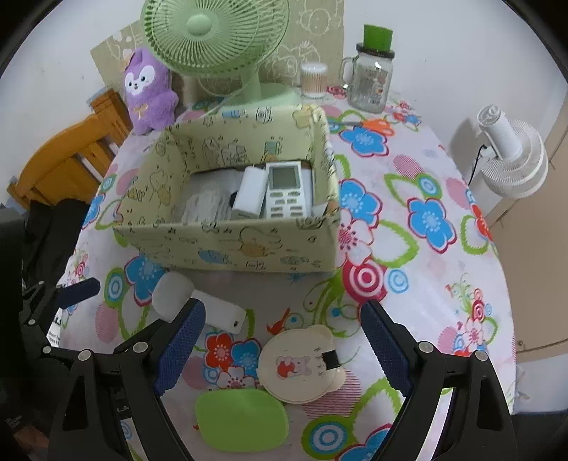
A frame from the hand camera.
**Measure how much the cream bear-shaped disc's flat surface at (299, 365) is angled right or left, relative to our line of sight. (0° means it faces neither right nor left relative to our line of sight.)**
0°.

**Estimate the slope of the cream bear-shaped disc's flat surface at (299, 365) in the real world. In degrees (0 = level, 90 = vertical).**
1°.

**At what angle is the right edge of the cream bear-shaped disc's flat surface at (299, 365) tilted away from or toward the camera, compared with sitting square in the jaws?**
5° toward the camera.

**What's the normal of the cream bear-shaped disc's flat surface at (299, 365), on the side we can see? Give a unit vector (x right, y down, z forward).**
x=-0.07, y=-0.51, z=-0.86

